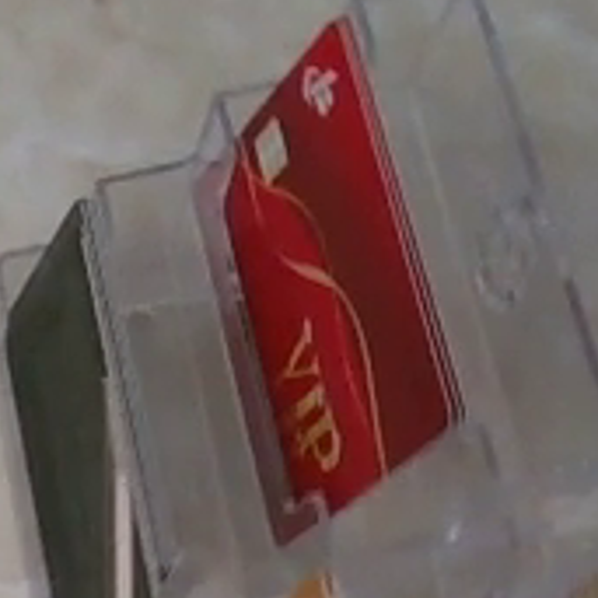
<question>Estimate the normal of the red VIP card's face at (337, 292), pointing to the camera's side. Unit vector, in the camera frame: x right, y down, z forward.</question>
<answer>[-0.80, -0.10, -0.59]</answer>
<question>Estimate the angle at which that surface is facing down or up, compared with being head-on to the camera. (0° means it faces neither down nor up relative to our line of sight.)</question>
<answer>9° up</answer>
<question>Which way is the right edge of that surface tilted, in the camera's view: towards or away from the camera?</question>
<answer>towards the camera</answer>
